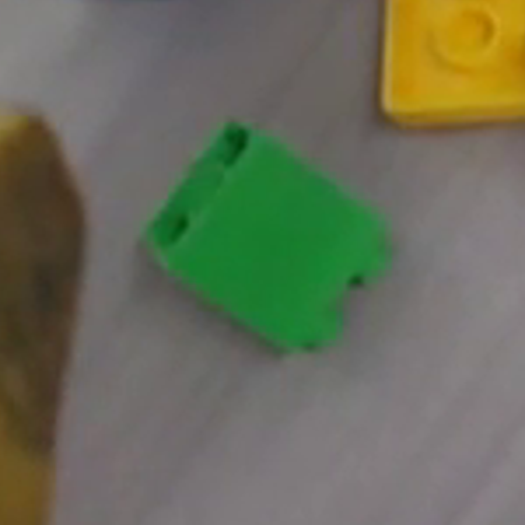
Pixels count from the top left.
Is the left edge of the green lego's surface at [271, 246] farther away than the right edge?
no
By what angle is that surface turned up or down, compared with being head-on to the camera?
10° down
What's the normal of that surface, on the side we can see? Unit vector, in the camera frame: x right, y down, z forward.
[0.22, 0.18, -0.96]
